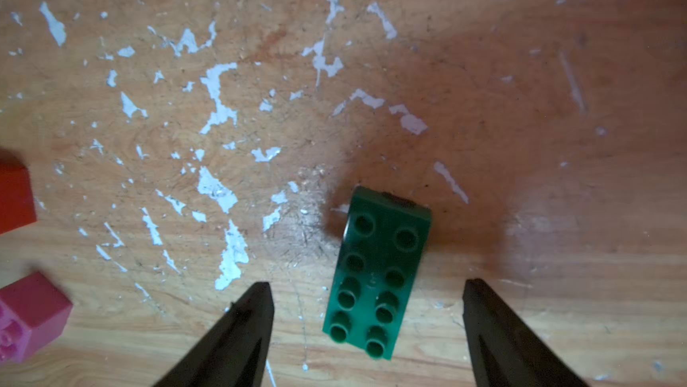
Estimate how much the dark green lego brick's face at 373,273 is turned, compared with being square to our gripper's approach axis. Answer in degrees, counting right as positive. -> -12
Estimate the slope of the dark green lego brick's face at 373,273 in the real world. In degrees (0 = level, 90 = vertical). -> 1 degree
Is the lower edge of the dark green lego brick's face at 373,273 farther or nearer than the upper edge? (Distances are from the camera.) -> farther
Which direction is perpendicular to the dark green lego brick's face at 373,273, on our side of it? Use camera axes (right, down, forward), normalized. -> x=-0.28, y=0.36, z=-0.89
